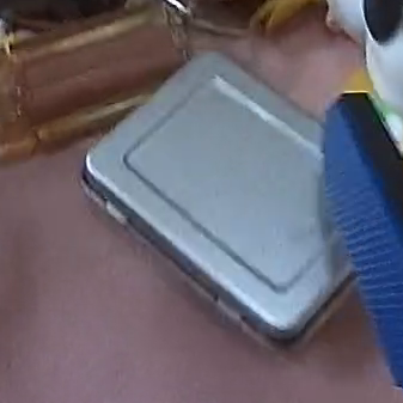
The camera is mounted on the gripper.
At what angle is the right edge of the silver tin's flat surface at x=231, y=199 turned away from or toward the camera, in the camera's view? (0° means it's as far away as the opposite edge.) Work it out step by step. Normal (right, down, forward): [-0.14, -0.46, -0.88]
Result: toward the camera by 7 deg
